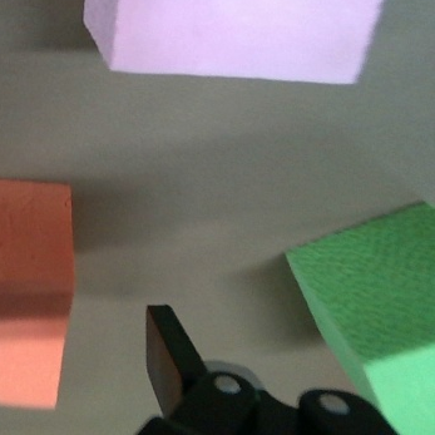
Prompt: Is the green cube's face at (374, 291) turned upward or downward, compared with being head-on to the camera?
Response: Up

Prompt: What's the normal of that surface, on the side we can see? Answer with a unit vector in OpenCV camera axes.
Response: x=-0.24, y=-0.71, z=-0.66

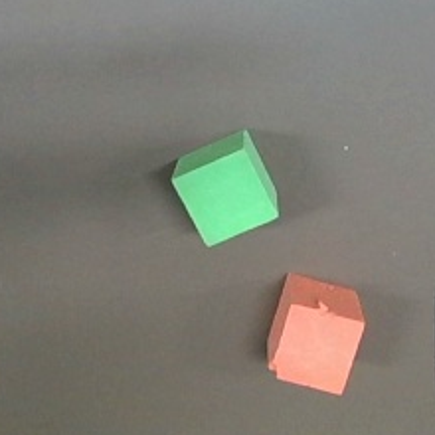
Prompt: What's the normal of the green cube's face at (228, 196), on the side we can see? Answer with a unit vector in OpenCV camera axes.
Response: x=-0.05, y=0.34, z=-0.94

